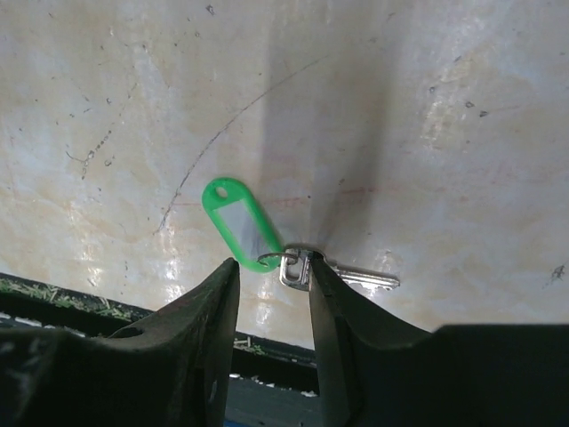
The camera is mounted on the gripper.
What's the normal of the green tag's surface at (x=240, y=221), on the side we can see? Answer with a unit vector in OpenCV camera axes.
[-0.20, 0.56, -0.81]
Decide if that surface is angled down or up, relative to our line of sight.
Down.
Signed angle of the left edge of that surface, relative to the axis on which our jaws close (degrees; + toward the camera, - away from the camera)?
-12
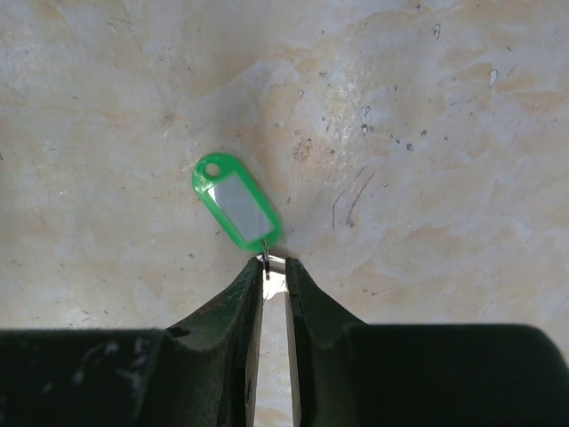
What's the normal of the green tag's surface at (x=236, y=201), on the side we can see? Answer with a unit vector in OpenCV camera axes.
[0.08, 0.45, -0.89]
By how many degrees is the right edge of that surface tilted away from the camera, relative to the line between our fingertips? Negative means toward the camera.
4
